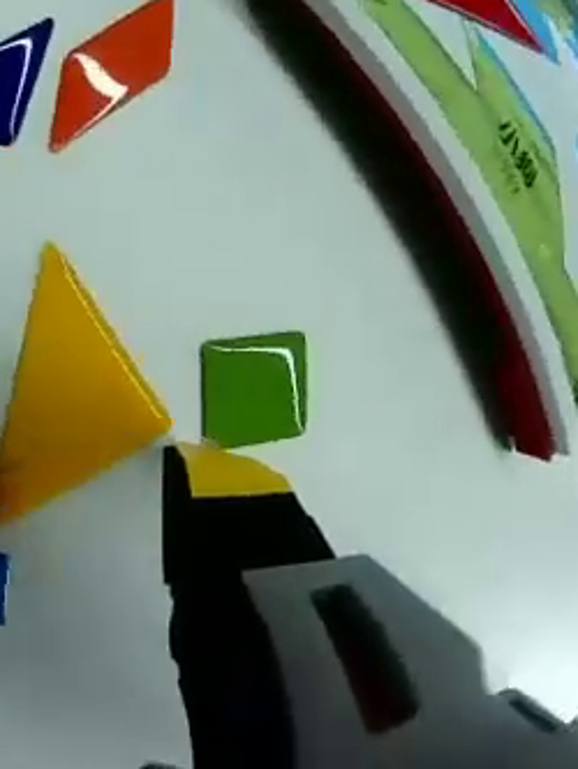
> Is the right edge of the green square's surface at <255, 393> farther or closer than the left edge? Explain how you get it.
Normal (right, down, forward): (0.42, 0.18, -0.89)
Result: Farther.
